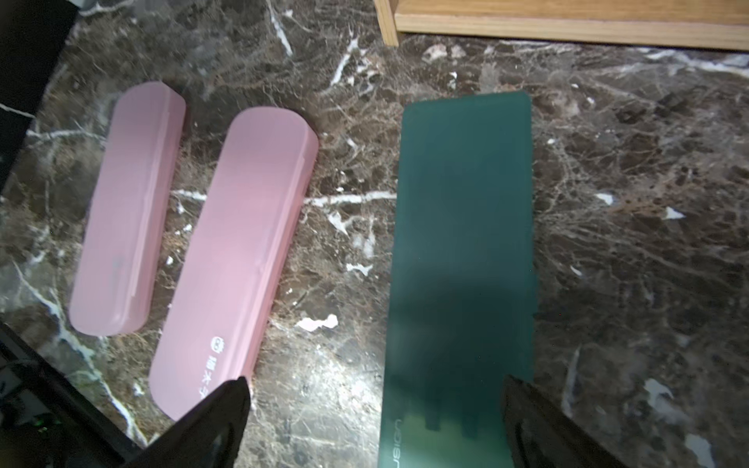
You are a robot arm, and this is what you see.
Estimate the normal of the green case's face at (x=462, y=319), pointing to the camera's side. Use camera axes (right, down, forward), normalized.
x=-0.31, y=-0.24, z=-0.92
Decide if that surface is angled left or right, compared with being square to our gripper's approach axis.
left
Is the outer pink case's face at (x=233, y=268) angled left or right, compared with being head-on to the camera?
left
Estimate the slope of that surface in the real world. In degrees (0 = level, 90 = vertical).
2°
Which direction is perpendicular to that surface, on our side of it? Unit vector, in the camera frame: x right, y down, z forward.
x=-0.32, y=-0.19, z=-0.93
